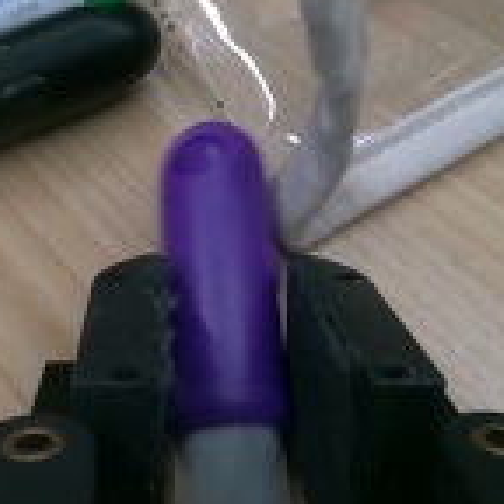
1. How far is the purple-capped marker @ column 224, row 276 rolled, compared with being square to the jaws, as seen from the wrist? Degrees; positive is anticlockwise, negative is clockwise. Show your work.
Ends: upper column 211, row 123; lower column 237, row 431
Axis, lower to upper (right, down, forward): [-0.09, -0.89, 0.44]
Fingers: [-0.11, -0.29, 0.95]
Result: 3
